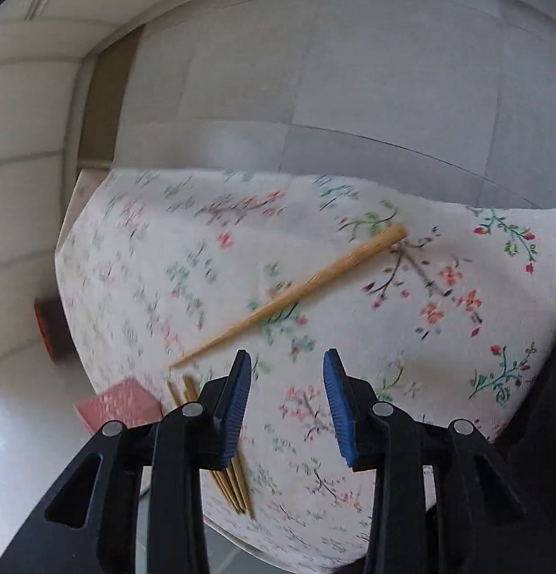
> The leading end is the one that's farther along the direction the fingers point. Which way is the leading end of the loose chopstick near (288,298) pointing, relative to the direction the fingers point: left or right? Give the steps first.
Ends: left (169,368); right (406,227)
Axis, right to left (right, down, forward): [-0.68, 0.44, 0.59]
Fingers: [0.03, -0.24, 0.97]
Result: Left
